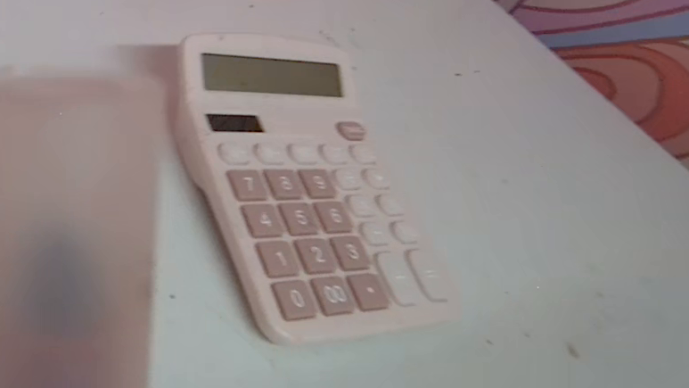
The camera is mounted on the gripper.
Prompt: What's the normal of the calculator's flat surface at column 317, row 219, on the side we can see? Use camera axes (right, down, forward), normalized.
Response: (0.64, -0.49, -0.59)

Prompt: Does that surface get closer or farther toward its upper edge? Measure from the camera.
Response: farther

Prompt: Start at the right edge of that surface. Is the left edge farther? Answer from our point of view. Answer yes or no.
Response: no

